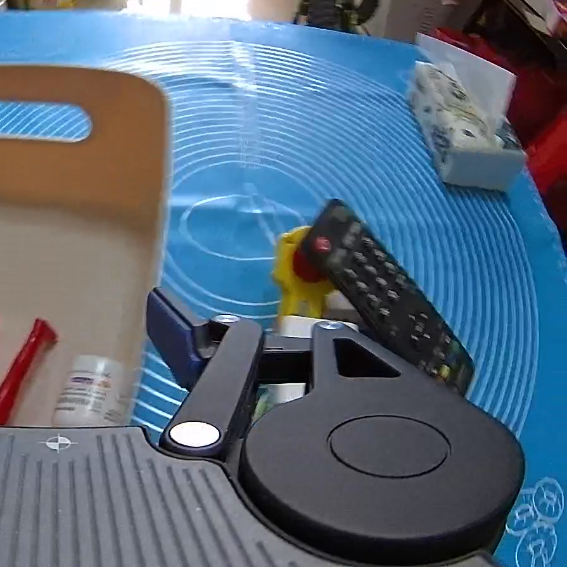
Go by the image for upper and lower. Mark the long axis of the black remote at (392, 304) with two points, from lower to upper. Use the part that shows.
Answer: (464, 393) and (313, 219)
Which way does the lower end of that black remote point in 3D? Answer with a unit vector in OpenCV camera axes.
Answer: x=0.70, y=0.68, z=0.21
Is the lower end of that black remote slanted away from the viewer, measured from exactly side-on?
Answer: yes
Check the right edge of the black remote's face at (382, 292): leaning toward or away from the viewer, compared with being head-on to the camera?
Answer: away
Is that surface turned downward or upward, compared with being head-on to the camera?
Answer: up
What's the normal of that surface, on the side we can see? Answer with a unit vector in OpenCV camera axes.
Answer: x=0.51, y=-0.28, z=-0.81
